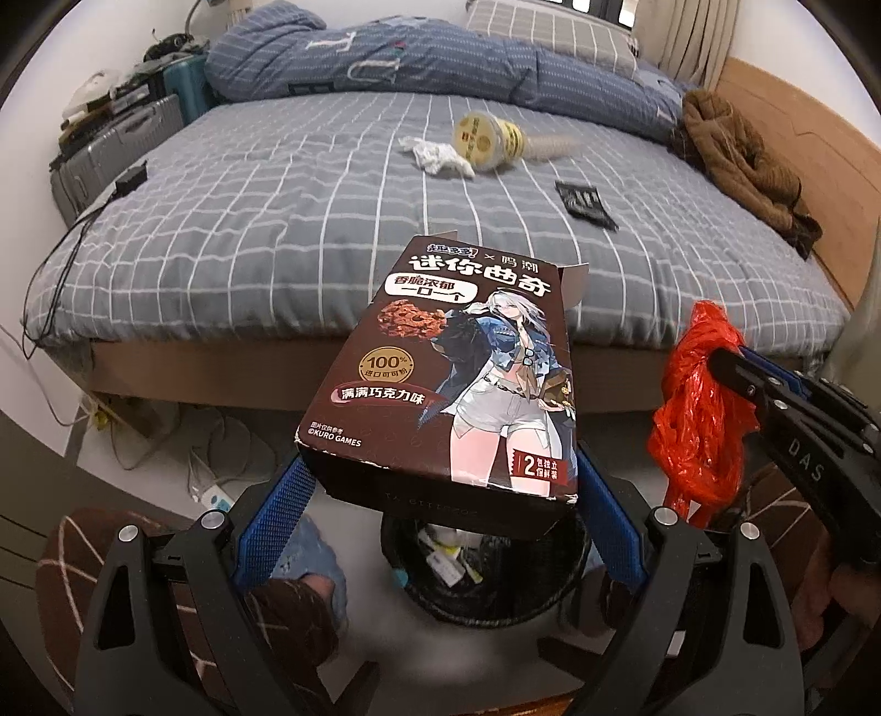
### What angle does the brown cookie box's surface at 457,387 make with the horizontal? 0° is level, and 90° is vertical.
9 degrees

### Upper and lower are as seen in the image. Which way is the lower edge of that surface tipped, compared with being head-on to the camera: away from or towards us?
towards us

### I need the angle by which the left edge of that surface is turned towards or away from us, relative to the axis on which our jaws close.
3 degrees towards us

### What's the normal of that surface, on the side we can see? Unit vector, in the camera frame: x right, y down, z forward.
x=0.07, y=-0.71, z=-0.70

